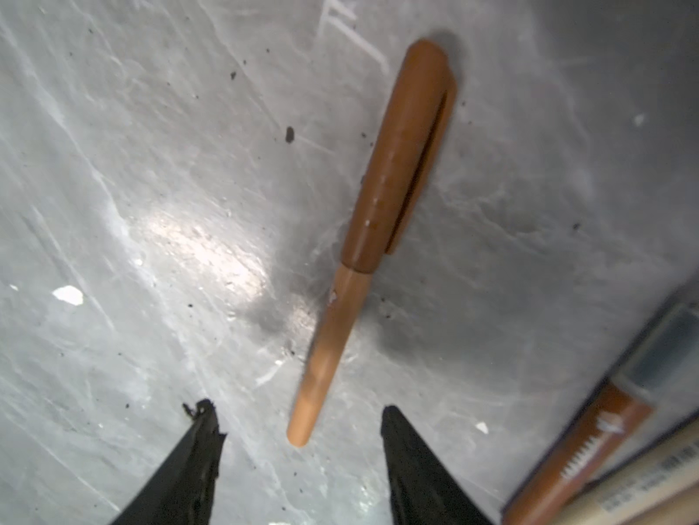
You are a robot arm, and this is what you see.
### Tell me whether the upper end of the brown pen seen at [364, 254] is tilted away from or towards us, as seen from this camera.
Towards.

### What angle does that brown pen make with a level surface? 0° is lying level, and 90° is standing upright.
1 degree.

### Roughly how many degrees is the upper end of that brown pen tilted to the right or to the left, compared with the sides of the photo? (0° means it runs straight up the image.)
21 degrees right.

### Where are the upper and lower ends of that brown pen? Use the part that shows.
[446, 45] and [291, 443]

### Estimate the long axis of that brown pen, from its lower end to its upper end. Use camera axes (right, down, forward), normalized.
x=0.35, y=-0.89, z=-0.30

